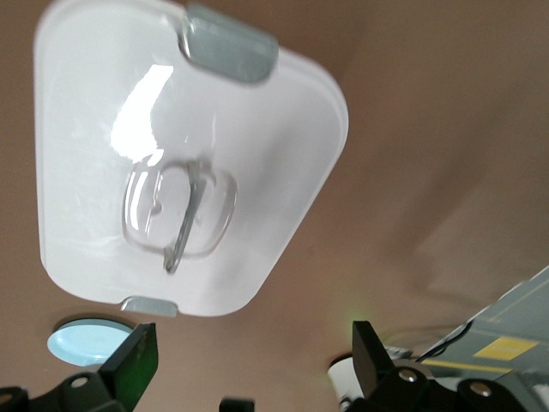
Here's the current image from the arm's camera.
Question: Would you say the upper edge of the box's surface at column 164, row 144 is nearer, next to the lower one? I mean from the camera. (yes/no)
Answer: Yes.

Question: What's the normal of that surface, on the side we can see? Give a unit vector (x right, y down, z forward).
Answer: [0.10, 0.65, -0.75]

